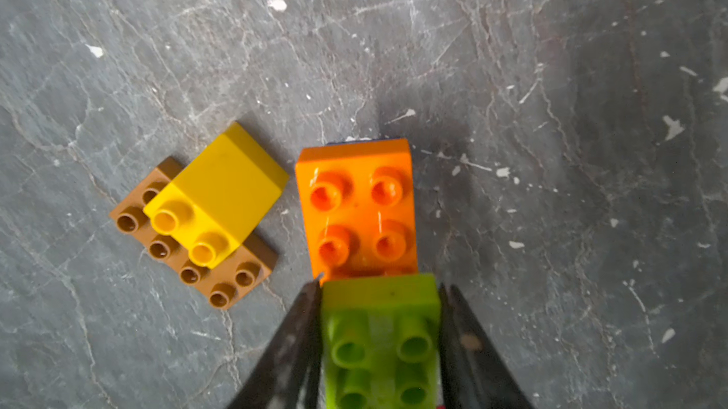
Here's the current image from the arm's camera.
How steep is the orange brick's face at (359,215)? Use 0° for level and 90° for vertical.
9°

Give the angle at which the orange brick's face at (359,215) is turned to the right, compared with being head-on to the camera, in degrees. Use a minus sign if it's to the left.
-3

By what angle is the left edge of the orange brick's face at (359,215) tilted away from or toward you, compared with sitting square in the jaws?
Toward me by 2°

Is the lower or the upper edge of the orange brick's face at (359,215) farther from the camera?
The lower edge

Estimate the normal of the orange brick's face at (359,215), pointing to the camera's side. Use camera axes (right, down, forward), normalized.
[-0.03, 0.40, -0.92]

